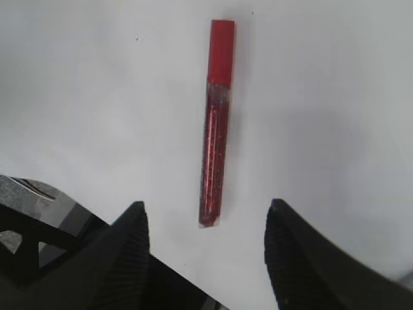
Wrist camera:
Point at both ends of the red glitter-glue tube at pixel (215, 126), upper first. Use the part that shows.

(223, 20) and (207, 227)

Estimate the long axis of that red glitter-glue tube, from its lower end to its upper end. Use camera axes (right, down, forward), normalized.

(0.06, -0.92, -0.38)

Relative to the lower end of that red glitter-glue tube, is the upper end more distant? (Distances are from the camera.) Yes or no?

no

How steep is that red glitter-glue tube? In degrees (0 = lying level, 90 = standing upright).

1°

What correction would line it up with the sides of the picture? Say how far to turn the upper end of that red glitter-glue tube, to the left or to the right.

turn it left by 4°

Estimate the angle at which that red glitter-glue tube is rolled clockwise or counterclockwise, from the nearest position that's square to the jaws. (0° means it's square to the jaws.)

CW by 3°

